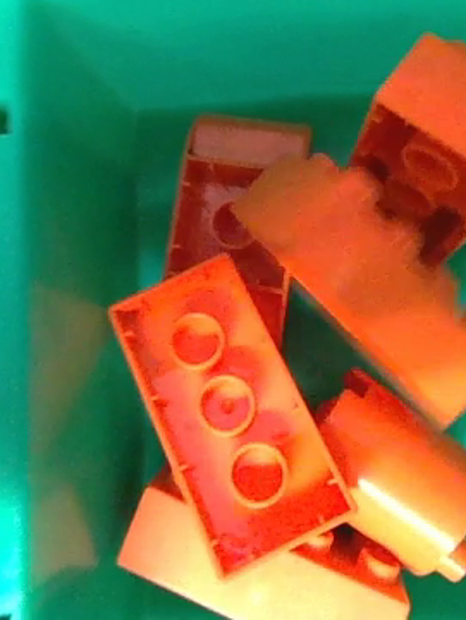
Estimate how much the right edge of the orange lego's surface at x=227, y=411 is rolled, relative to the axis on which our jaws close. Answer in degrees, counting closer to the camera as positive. 4
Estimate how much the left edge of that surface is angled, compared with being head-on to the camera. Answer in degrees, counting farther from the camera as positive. 4
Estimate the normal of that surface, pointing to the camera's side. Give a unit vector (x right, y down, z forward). (-0.06, -0.16, -0.99)
